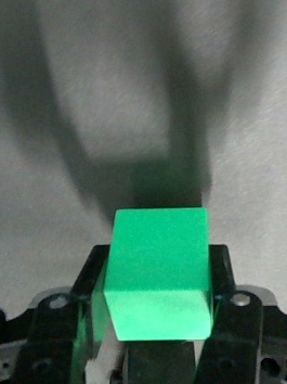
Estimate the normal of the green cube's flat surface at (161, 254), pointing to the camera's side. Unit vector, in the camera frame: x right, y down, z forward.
(-0.08, -0.67, -0.74)
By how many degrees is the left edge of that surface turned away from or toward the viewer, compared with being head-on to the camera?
4 degrees away.
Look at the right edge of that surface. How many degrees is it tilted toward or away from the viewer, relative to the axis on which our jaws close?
0 degrees.
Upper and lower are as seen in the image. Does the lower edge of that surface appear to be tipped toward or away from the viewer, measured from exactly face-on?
Toward.
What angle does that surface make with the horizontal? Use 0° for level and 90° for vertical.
87 degrees.
